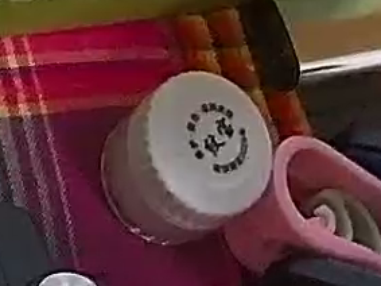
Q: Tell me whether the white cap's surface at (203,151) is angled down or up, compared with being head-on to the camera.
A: Up.
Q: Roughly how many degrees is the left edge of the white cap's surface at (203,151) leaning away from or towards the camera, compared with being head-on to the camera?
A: 35 degrees towards the camera.
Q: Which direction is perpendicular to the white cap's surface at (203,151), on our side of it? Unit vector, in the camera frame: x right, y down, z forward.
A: [0.52, -0.37, -0.77]
